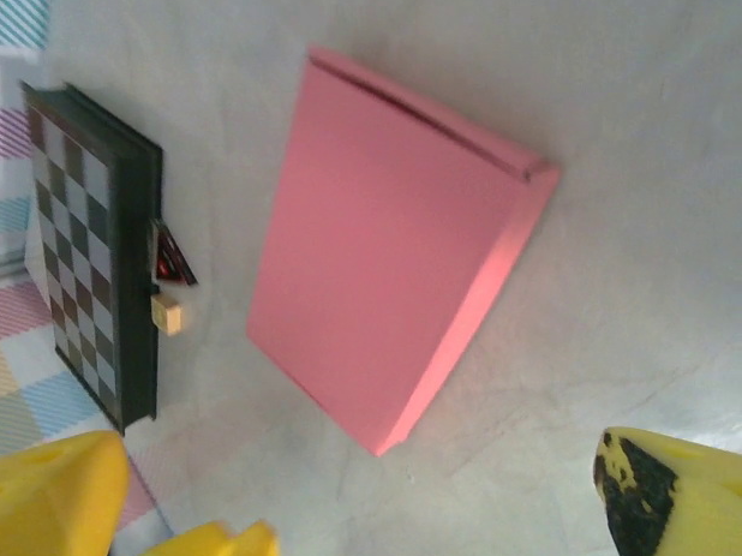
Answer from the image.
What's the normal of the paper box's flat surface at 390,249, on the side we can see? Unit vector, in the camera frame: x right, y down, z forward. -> x=-0.59, y=0.29, z=-0.75
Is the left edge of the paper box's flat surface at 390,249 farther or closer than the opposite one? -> Farther.
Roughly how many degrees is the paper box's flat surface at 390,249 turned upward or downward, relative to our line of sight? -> Down by 17°.
